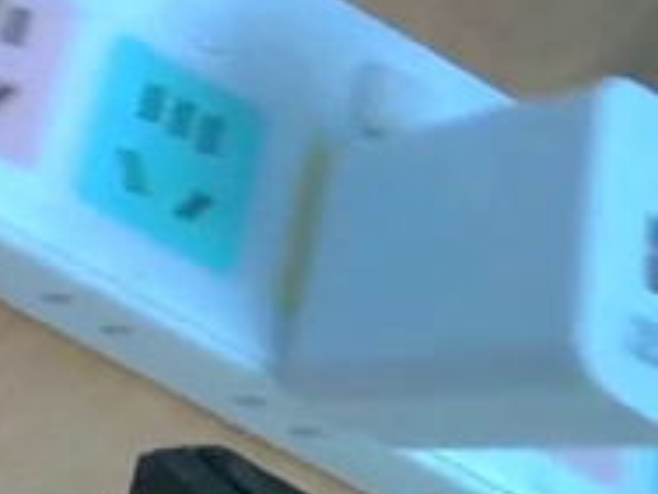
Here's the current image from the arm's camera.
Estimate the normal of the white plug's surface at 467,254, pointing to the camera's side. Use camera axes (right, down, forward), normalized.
x=-0.67, y=-0.40, z=-0.62
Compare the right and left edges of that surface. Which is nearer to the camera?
right
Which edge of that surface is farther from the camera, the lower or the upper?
upper
